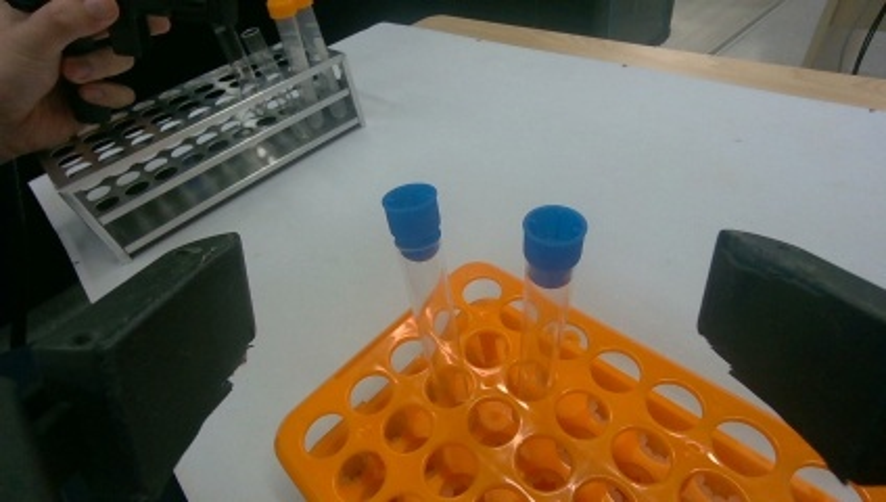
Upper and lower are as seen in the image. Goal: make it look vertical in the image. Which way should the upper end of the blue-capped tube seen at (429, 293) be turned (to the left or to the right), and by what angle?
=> Turn it 12 degrees to the right.
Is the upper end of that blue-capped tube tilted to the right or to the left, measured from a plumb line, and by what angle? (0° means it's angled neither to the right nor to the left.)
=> 2 degrees to the right.
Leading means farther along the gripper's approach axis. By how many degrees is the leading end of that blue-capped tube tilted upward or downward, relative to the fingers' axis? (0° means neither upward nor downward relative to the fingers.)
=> 69 degrees downward.
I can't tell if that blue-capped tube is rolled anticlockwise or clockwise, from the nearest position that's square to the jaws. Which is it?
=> Anticlockwise.
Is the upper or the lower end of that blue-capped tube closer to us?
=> The upper end.
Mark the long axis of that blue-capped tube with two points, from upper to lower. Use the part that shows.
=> (405, 184) and (454, 405)
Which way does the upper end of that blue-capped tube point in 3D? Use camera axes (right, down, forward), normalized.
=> [-0.14, -0.77, -0.62]
